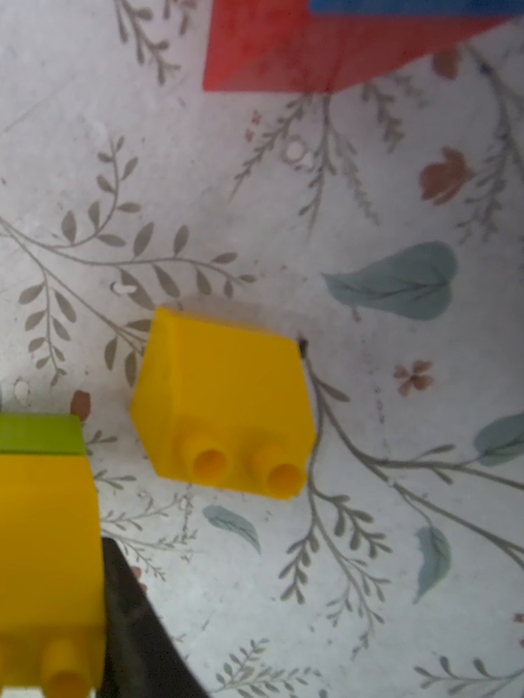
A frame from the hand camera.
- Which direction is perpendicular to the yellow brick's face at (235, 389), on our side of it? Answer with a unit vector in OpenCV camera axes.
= x=0.55, y=-0.47, z=-0.69
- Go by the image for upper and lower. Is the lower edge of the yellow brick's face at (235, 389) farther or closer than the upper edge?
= Closer.
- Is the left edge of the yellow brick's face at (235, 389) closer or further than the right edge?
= Closer.
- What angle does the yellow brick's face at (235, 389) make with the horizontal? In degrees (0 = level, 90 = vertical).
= 46 degrees.
